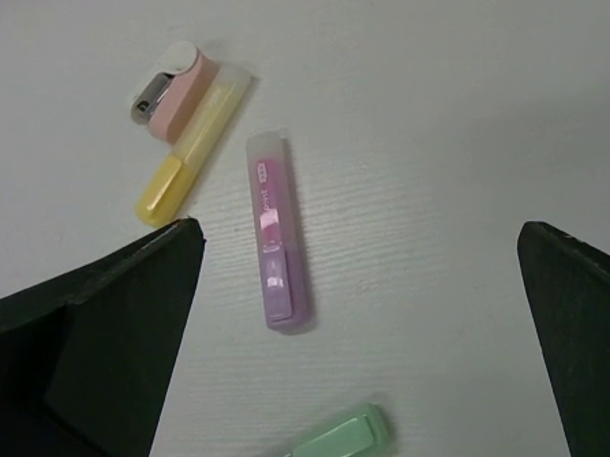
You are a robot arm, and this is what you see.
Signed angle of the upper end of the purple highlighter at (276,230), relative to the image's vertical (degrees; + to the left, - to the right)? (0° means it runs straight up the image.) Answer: 7
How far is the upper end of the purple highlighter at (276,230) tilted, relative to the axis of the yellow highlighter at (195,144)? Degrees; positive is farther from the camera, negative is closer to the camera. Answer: 14
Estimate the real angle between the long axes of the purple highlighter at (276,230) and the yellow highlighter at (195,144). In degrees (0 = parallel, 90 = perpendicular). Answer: 38 deg.
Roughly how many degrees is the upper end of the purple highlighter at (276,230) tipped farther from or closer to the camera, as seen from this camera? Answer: Farther from the camera by 19 deg.
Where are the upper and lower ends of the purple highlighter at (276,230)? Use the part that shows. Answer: (264,133) and (288,331)
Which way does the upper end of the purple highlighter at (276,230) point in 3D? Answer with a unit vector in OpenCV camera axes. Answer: (-0.14, -0.94, 0.31)
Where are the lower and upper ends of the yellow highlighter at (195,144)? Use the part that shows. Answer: (147,223) and (241,68)
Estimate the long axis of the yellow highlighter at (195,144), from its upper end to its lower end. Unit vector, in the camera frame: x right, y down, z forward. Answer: (-0.46, 0.88, -0.09)
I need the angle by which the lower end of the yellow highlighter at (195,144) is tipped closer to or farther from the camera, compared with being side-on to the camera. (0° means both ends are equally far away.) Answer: Closer to the camera by 8 deg.
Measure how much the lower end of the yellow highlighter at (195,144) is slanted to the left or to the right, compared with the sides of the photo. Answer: To the left by 31 deg.
